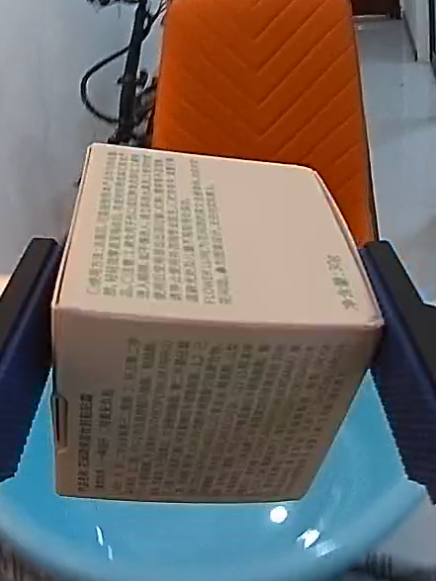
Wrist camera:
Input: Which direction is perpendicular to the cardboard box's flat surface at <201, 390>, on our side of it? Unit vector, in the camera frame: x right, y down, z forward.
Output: (0.09, 0.65, -0.76)
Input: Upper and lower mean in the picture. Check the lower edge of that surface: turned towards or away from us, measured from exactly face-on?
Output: Away.
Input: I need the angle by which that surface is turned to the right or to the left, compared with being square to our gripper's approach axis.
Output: Right by 4 deg.
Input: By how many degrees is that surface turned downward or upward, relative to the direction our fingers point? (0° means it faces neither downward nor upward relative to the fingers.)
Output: Down by 7 deg.
